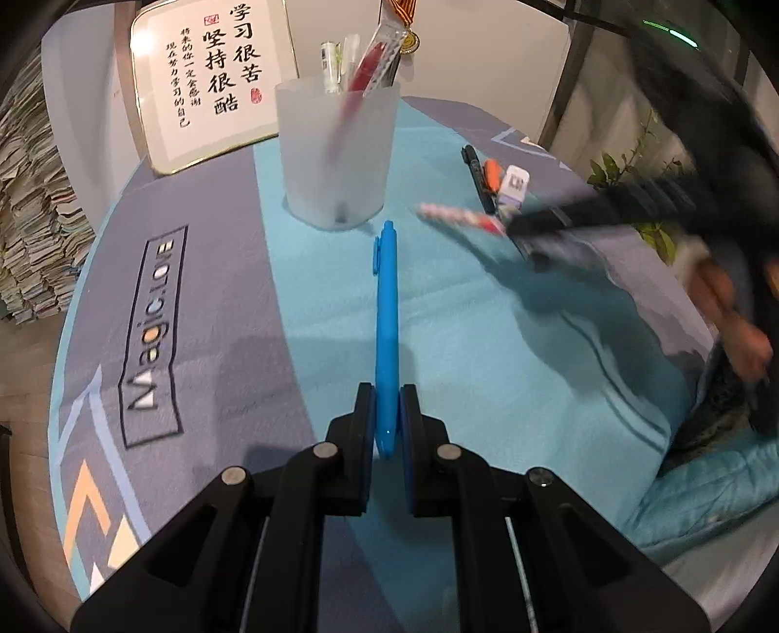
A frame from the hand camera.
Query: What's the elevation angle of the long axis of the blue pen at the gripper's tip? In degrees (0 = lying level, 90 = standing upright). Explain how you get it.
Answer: Ends: lower <388, 458>; upper <385, 220>
Axis, upper to lower (right, down, forward): x=0.01, y=0.82, z=-0.57
Up: x=0.10, y=-0.57, z=-0.82
Result: 0 deg
